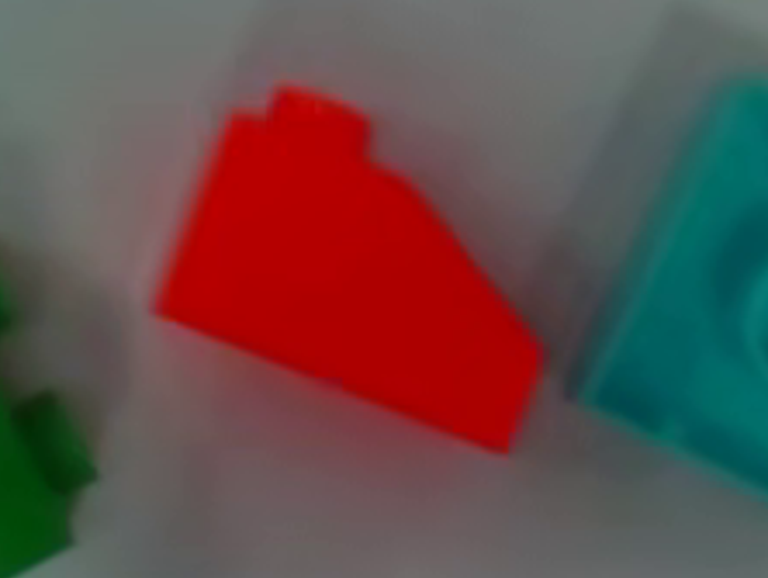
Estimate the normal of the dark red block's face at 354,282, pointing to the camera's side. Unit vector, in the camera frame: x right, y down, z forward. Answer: [0.11, 0.06, -0.99]
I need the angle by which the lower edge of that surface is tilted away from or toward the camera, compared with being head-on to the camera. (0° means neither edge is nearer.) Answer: 3° away.
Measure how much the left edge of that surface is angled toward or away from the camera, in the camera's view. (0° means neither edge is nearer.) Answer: 6° toward.
